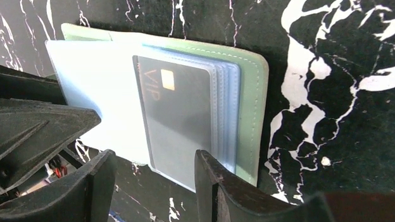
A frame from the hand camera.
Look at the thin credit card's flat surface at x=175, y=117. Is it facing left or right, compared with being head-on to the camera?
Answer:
Left
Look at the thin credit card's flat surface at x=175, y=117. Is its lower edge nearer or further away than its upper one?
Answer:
Further away
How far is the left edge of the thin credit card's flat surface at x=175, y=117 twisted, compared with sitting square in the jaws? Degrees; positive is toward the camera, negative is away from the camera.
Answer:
-39
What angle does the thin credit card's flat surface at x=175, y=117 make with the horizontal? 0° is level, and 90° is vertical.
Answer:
2 degrees
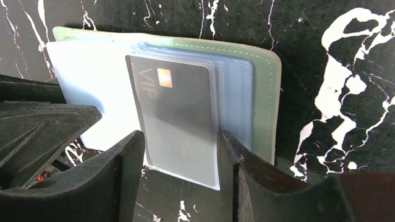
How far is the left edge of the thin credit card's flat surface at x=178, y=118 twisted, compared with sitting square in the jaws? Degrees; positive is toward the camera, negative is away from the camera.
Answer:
-27
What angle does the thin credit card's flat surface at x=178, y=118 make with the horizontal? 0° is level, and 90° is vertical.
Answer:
3 degrees
